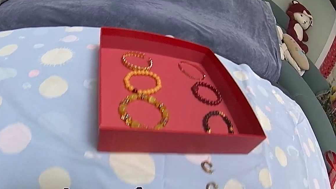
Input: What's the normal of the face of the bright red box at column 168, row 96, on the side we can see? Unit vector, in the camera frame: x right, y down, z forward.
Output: x=0.34, y=-0.72, z=-0.60
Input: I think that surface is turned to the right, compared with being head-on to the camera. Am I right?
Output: Yes
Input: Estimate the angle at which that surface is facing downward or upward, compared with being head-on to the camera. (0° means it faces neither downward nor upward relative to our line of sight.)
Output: Up by 49 degrees
